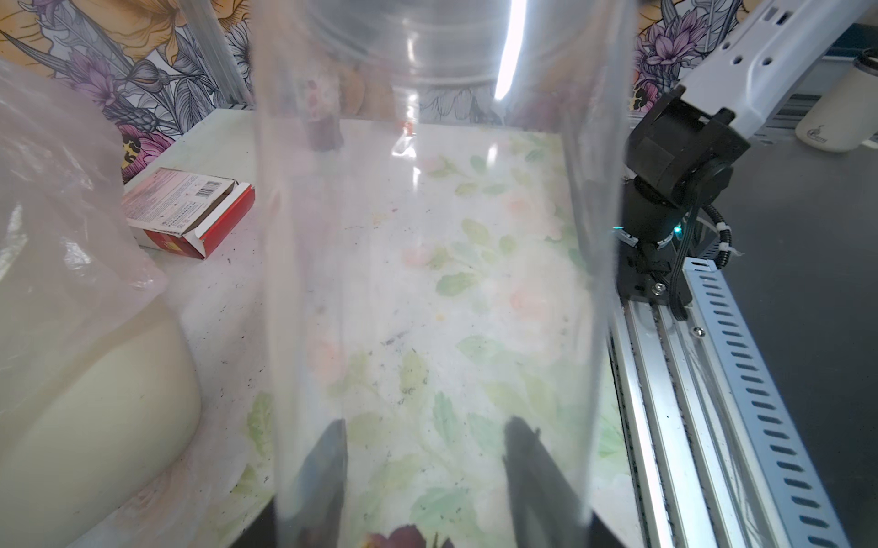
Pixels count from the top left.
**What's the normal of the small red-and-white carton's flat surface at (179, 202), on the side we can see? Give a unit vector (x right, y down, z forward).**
[0.03, -0.61, -0.79]

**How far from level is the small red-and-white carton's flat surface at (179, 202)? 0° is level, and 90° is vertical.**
2°

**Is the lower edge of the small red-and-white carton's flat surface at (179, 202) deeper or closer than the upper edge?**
closer

